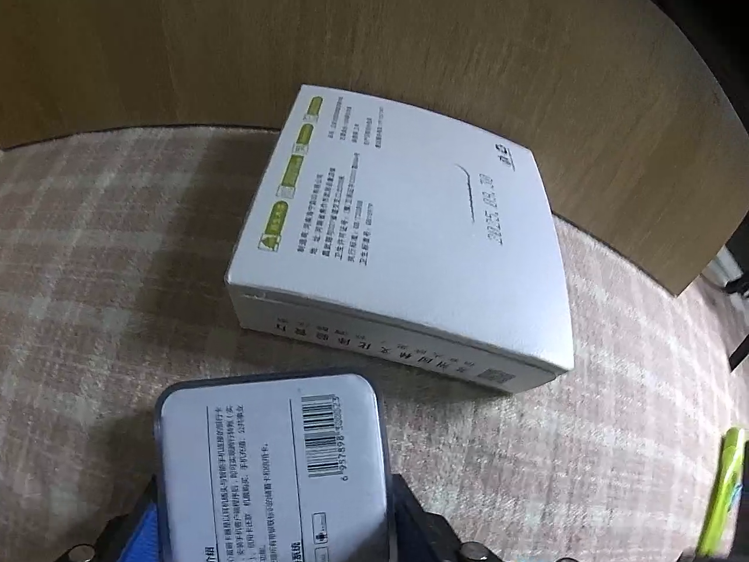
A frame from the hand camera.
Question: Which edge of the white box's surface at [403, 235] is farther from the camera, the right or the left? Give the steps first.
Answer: Normal (right, down, forward): (0.23, -0.47, -0.85)
Result: right

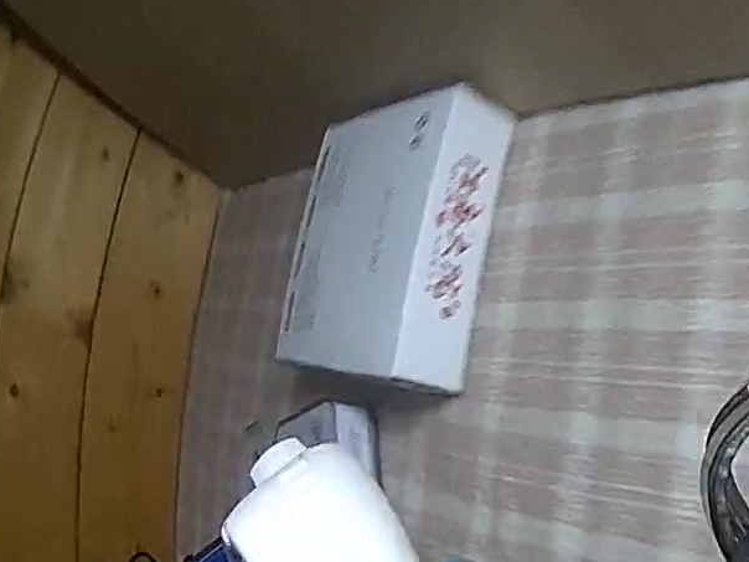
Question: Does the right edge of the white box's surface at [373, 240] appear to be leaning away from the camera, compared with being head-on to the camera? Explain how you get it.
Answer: Normal (right, down, forward): (-0.83, -0.24, -0.50)
Result: no

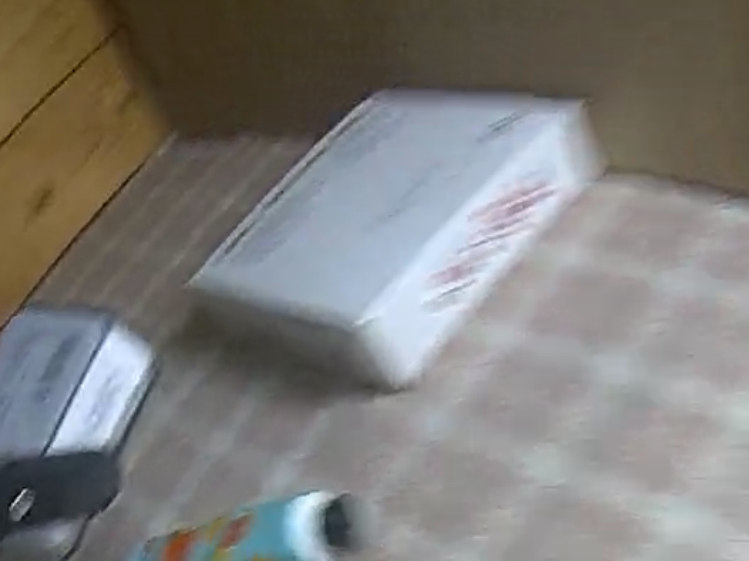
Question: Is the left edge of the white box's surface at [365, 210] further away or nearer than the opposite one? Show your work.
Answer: Normal (right, down, forward): (-0.49, -0.66, -0.57)
Result: further away

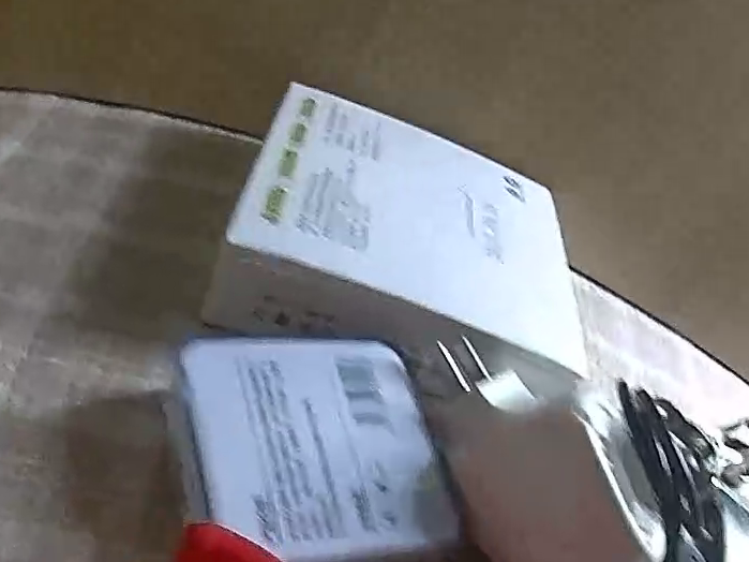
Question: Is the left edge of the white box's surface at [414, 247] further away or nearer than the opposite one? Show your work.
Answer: Normal (right, down, forward): (0.40, -0.67, -0.63)
Result: nearer

